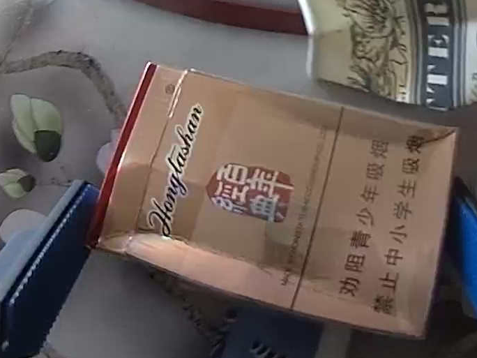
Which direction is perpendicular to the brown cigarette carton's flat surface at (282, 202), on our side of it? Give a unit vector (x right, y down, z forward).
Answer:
(-0.16, -0.16, -0.97)
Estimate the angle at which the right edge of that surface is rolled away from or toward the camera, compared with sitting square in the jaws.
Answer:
6 deg toward the camera
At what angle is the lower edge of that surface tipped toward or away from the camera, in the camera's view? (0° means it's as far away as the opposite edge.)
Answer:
6 deg toward the camera
